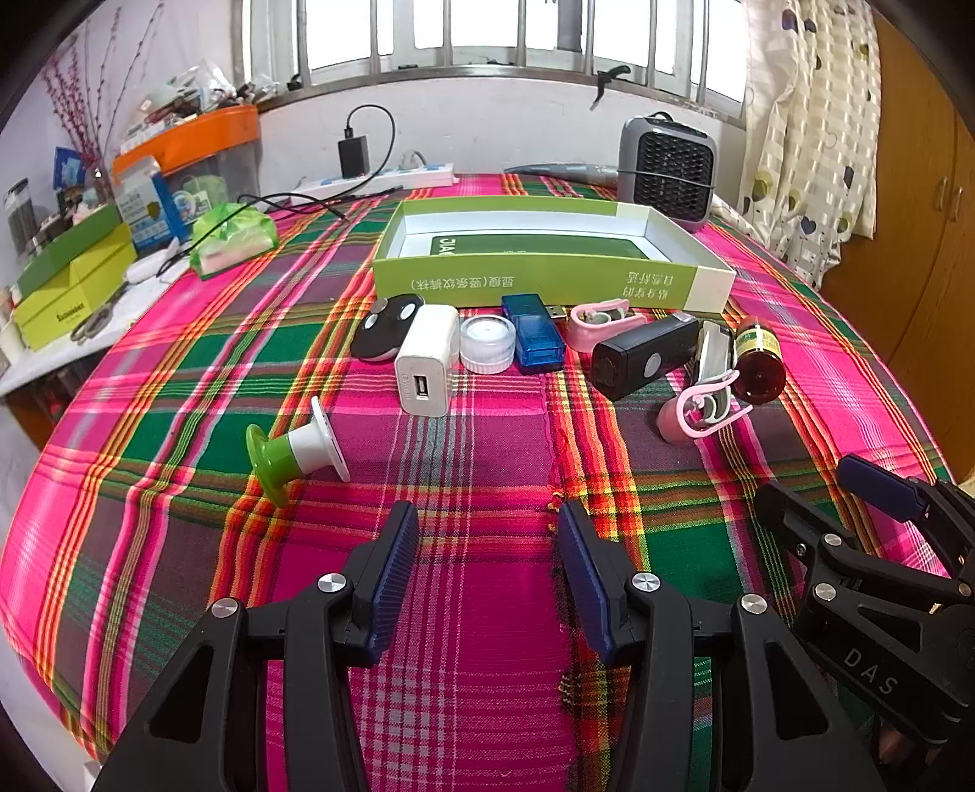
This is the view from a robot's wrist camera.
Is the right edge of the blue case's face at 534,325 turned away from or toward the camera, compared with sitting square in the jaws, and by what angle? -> 0°
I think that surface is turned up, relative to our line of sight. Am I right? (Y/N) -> Y
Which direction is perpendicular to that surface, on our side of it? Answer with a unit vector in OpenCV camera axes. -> [0.02, -0.68, -0.73]
